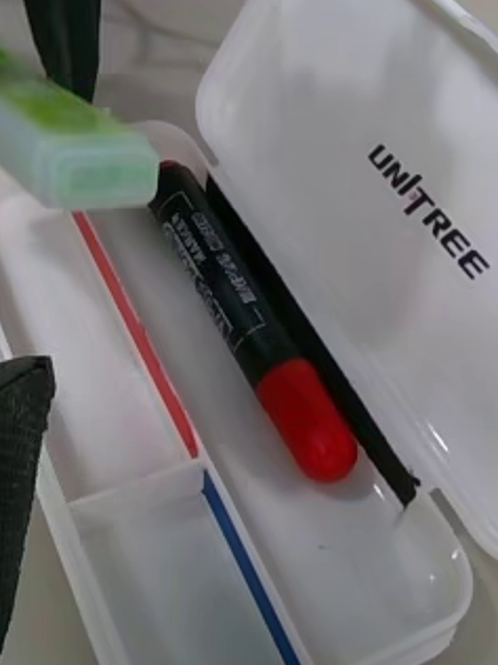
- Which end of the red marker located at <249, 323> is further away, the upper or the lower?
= The upper end.
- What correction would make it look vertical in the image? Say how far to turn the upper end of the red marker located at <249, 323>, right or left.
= Turn it 30° right.
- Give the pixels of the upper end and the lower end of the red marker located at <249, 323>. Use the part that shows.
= <158, 167> and <340, 479>
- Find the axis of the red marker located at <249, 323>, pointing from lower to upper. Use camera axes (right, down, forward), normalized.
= [-0.44, -0.76, 0.49]
